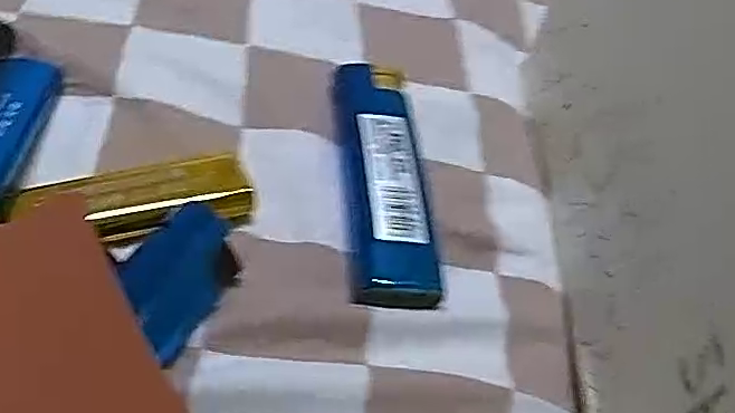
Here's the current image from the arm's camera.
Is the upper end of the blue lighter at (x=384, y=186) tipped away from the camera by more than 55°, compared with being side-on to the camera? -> Nope.
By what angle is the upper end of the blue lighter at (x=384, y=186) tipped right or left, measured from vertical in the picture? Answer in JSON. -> {"direction": "left", "degrees": 7}
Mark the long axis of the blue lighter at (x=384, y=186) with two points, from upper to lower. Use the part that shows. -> (x=366, y=60) and (x=396, y=314)
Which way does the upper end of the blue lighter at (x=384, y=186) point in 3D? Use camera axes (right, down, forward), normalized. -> x=-0.07, y=-0.79, z=0.61
